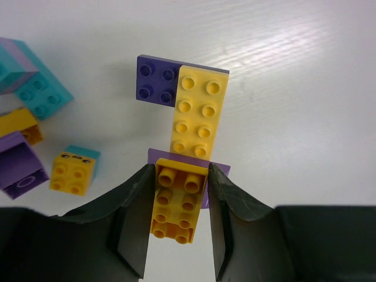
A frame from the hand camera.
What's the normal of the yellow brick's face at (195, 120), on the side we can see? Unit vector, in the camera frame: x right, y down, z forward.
(-0.11, 0.42, -0.90)
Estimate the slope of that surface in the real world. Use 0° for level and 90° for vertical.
13°
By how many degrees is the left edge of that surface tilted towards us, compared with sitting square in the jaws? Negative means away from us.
-6
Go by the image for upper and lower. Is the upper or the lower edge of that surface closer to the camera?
upper
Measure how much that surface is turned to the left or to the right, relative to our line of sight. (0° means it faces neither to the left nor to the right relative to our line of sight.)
5° left
